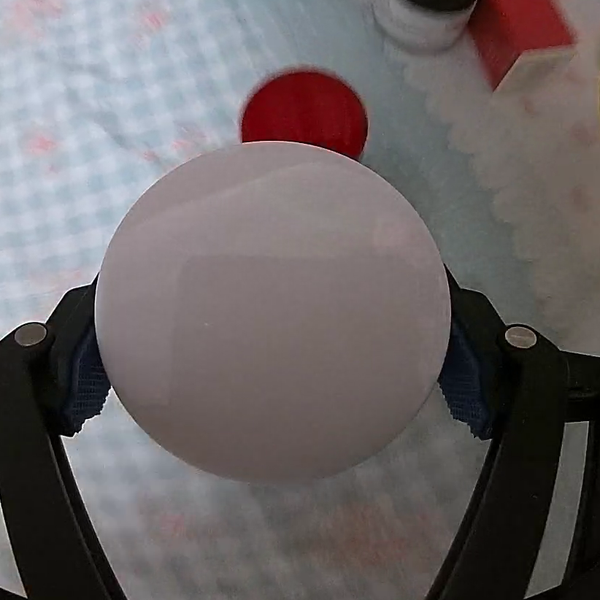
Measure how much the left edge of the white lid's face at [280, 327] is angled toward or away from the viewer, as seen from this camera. 0 degrees
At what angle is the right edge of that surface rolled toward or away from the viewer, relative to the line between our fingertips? Toward by 1 degree
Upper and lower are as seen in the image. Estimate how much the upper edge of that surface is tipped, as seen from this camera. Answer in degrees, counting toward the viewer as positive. 5
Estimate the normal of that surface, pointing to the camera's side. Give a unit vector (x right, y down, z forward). [0.05, 0.03, -1.00]
